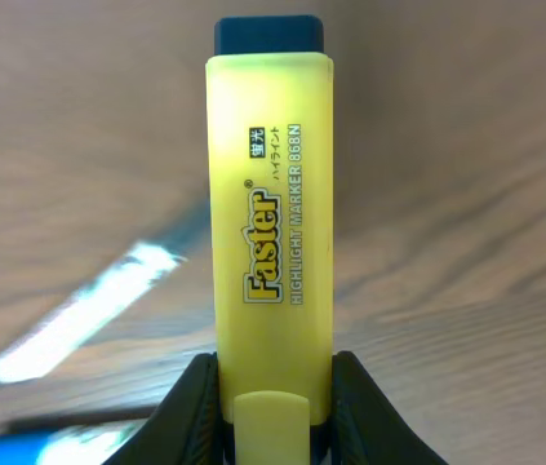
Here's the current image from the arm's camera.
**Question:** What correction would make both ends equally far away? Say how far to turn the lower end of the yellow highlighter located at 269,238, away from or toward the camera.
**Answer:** Turn it toward the camera by 3°.

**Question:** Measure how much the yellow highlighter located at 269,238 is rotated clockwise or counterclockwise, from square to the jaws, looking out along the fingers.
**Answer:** Counterclockwise by 3°.

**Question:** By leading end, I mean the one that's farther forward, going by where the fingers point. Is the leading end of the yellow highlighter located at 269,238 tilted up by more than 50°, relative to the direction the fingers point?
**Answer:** Yes.

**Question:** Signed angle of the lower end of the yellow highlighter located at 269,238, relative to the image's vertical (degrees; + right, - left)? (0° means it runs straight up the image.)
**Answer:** 2

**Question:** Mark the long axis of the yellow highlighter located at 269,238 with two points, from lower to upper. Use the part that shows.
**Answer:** 278,464 and 259,16

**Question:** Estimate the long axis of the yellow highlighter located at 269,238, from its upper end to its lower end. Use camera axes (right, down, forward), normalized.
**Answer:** [0.04, 1.00, 0.03]

